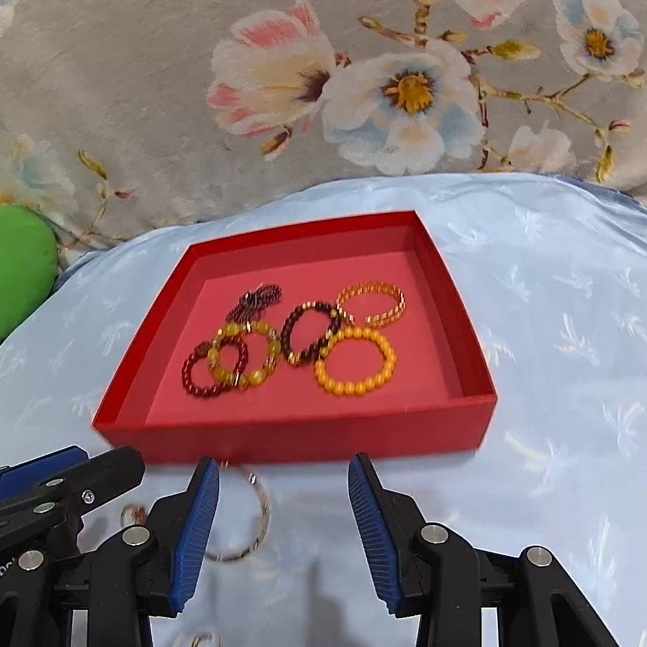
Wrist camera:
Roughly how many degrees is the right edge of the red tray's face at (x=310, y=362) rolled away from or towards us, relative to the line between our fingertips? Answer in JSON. {"direction": "towards", "degrees": 14}
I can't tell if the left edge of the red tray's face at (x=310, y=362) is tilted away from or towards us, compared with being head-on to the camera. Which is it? away
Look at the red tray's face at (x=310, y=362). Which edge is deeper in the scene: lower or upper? upper
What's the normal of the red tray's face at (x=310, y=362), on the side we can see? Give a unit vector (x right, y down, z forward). x=-0.16, y=-0.76, z=-0.63
